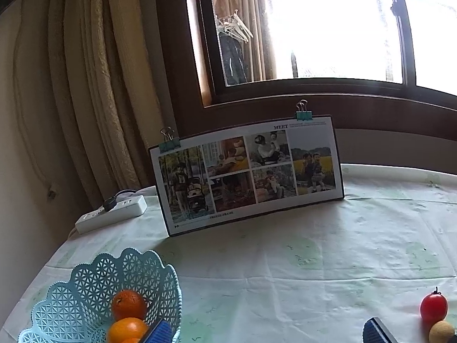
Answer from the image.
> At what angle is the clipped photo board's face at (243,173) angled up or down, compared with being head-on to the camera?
0°
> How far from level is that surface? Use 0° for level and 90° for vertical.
72°
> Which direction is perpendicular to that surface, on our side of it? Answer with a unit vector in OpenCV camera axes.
[0.02, -0.01, -1.00]
